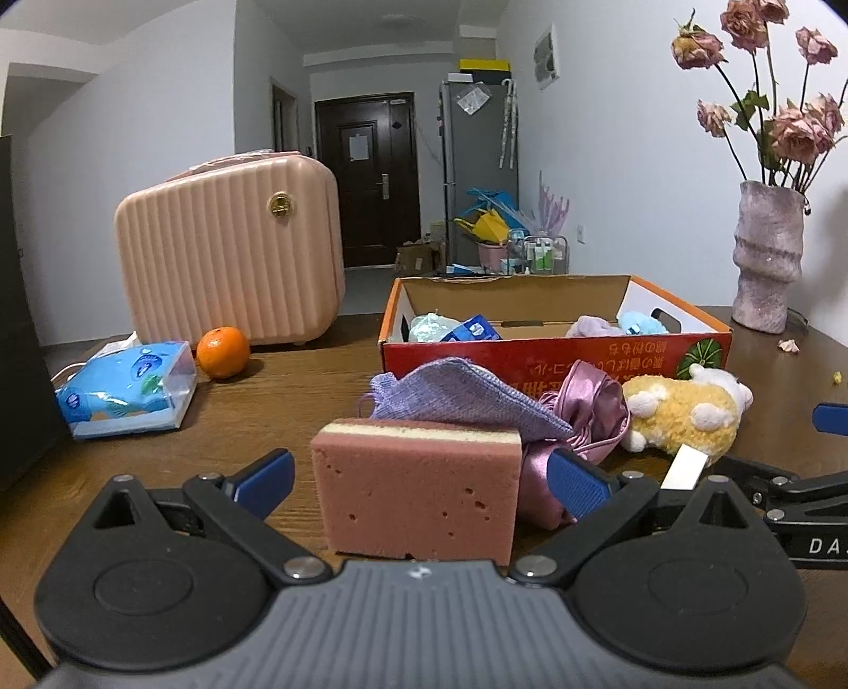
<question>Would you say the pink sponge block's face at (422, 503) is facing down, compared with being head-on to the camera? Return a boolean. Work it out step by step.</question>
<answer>Normal (right, down, forward): (-0.17, 0.18, -0.97)
Result: True</answer>
